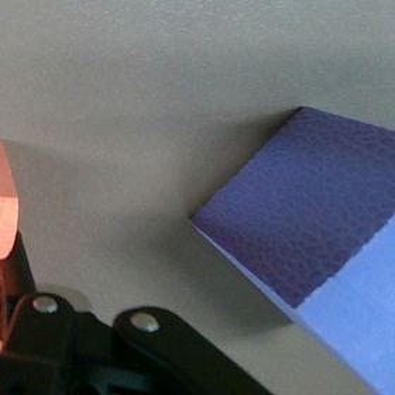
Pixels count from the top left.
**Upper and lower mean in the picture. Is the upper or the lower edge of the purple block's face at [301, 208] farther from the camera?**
upper

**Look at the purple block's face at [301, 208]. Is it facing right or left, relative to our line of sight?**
left

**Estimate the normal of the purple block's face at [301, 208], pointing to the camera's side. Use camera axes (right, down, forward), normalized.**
[-0.60, -0.61, -0.52]

